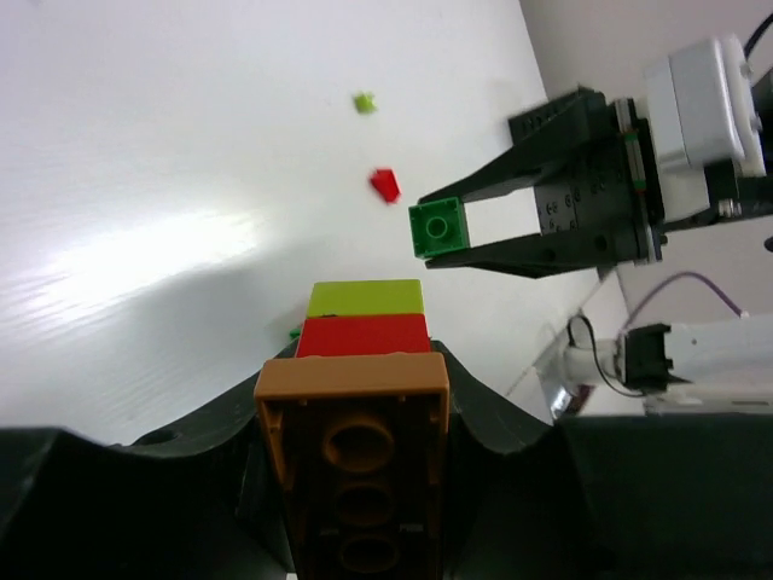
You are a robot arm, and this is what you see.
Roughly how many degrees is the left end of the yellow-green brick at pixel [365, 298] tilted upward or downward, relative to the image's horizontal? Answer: 2 degrees downward
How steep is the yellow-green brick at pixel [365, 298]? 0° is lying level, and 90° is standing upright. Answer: 48 degrees
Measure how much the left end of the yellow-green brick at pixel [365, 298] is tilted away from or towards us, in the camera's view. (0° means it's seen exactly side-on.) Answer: 5 degrees away from us
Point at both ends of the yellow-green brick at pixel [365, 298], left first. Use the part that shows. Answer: [306, 300] and [423, 296]
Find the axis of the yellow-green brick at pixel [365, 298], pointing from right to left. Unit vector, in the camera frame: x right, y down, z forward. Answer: [-1.00, 0.04, 0.04]
